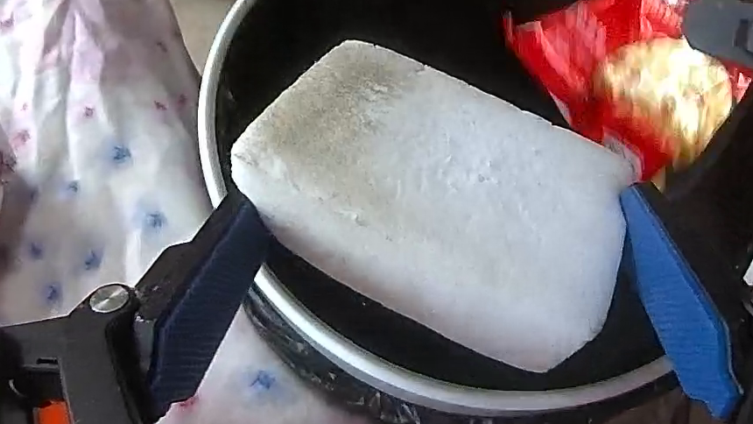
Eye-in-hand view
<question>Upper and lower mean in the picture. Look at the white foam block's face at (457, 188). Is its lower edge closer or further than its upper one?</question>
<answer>closer</answer>
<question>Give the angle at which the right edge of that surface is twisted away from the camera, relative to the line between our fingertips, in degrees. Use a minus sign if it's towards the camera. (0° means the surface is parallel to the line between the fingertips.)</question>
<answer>10</answer>
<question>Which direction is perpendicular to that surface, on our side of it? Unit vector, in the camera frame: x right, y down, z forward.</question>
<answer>[0.10, -0.48, -0.87]</answer>
